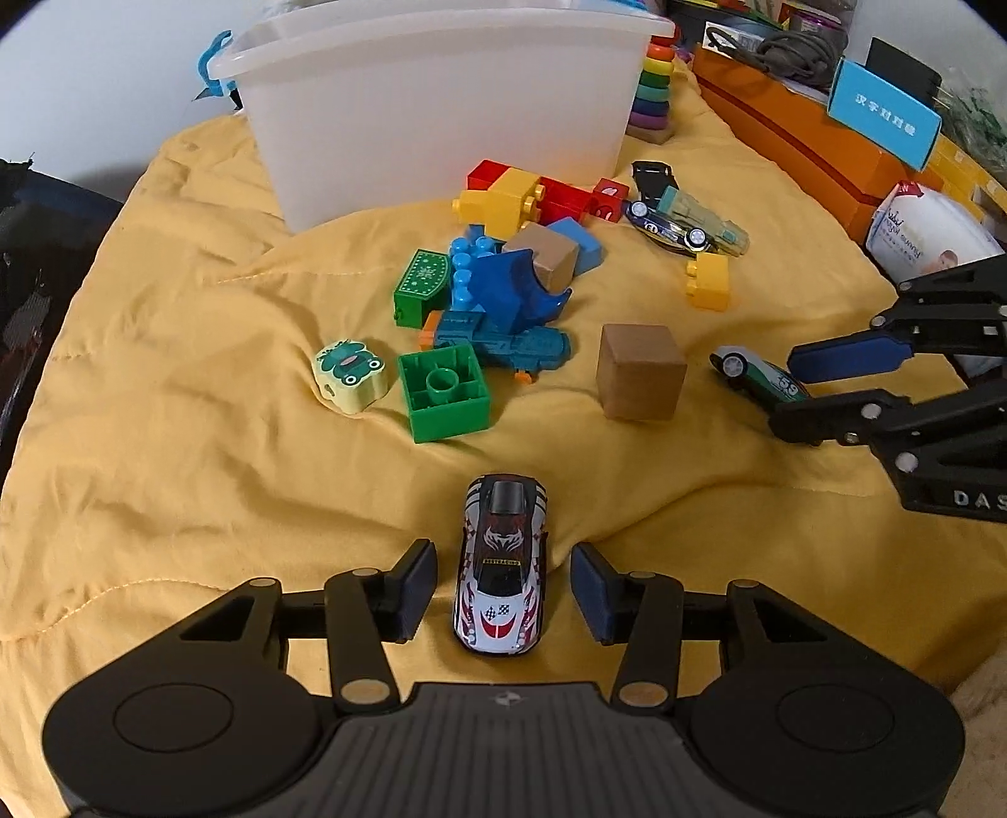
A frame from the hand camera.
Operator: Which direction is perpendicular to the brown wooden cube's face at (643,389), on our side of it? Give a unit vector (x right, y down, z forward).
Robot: (0.00, 0.63, -0.77)
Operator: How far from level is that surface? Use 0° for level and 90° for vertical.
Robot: 74°.
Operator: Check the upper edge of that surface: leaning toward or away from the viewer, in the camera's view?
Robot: Toward the viewer.
